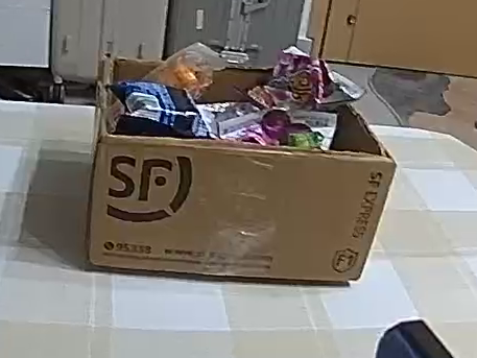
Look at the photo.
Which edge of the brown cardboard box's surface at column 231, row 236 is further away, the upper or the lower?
the lower edge
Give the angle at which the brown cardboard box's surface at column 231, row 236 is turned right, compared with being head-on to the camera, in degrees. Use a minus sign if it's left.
8
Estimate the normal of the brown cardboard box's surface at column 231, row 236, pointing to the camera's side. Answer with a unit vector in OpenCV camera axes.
[0.12, 0.52, -0.84]
